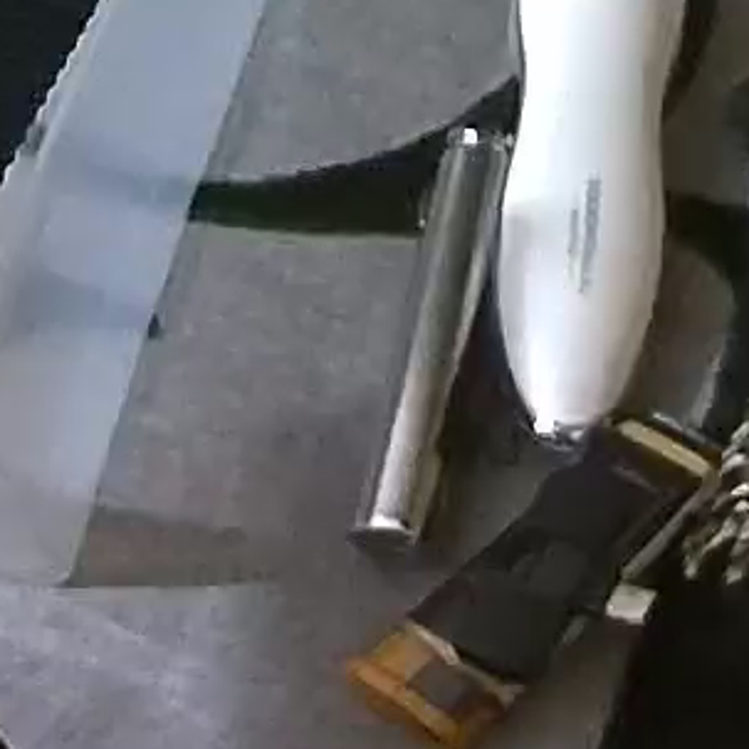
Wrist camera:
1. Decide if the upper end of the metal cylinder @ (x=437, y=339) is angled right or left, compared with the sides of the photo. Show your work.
Ends: upper (x=484, y=129); lower (x=393, y=547)
Result: Right.
